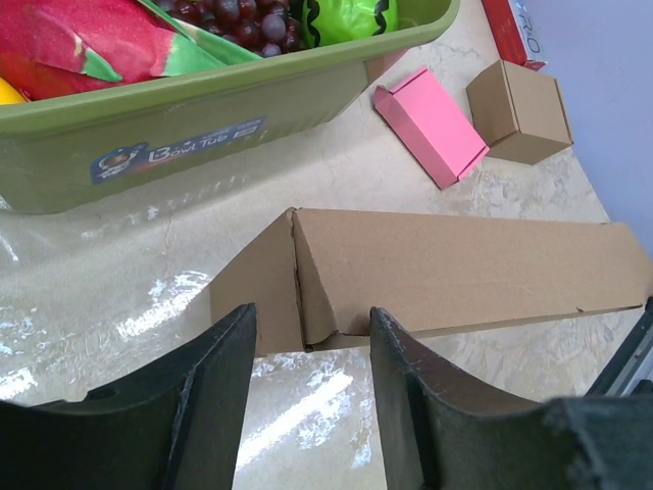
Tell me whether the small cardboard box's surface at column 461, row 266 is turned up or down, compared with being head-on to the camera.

up

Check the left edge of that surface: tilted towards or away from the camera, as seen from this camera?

towards the camera

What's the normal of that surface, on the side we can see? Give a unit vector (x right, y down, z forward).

x=0.41, y=-0.43, z=-0.80

